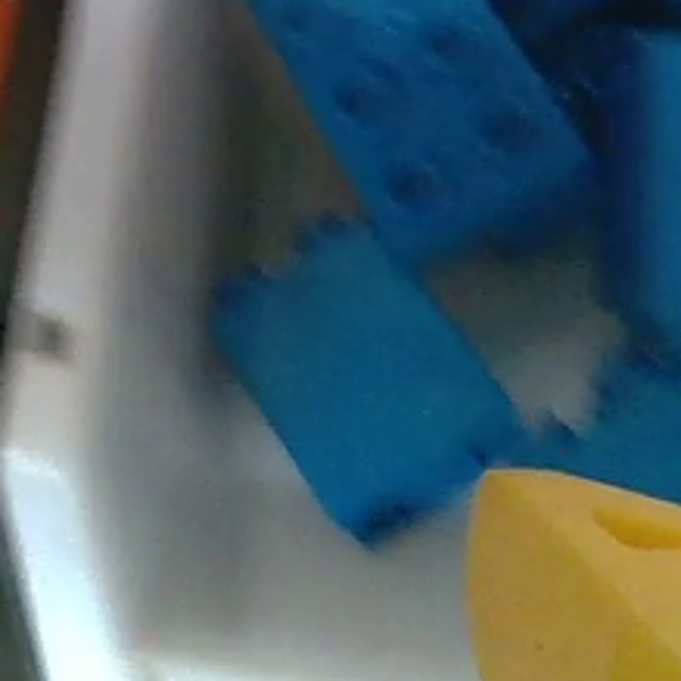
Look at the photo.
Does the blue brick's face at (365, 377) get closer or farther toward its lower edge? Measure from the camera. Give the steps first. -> Normal (right, down, forward): (-0.15, -0.22, -0.96)
Result: closer
